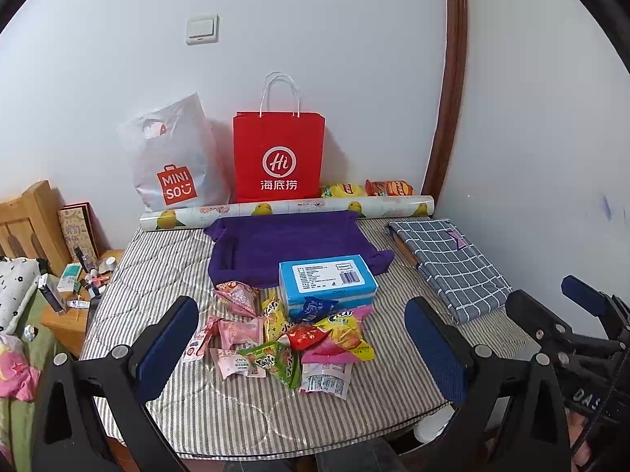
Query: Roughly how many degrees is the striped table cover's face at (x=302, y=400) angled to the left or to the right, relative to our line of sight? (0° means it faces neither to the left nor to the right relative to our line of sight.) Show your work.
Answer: Normal (right, down, forward): x=0.10, y=-0.82, z=-0.56
Result: Right by 4°.
